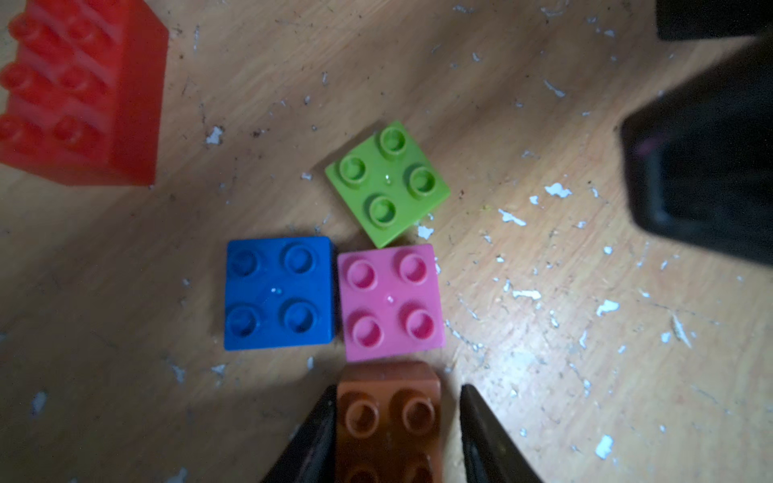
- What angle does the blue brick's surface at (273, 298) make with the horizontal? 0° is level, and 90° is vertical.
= 2 deg
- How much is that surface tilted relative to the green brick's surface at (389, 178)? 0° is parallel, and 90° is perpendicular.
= 3 deg
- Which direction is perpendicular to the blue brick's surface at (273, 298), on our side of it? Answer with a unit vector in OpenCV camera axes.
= (0.06, -0.12, -0.99)
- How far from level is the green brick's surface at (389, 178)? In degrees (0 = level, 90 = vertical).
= 1 deg
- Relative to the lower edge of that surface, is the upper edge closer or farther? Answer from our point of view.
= farther
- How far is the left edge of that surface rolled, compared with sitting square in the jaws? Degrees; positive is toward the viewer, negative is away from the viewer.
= 4
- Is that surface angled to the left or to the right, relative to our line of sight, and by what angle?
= right by 3 deg
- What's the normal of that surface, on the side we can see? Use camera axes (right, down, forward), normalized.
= (0.04, -0.16, -0.99)
